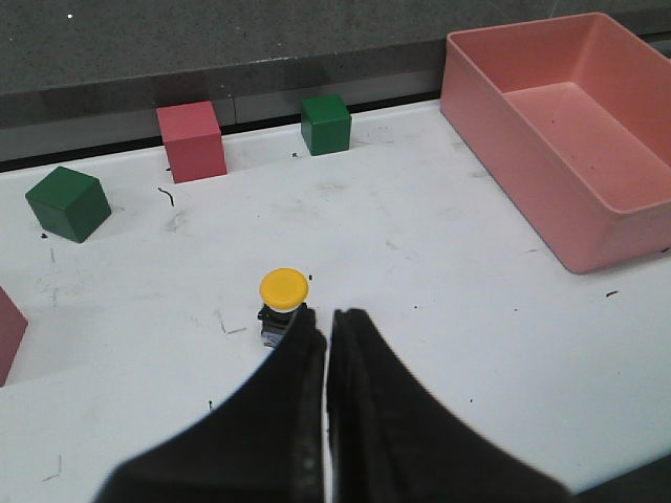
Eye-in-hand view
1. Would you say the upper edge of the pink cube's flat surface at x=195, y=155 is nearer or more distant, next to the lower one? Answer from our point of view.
Nearer
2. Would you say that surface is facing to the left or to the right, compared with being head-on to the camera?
Right
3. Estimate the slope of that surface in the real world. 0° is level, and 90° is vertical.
88°
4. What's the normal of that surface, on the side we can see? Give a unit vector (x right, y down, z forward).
x=0.34, y=0.76, z=-0.56
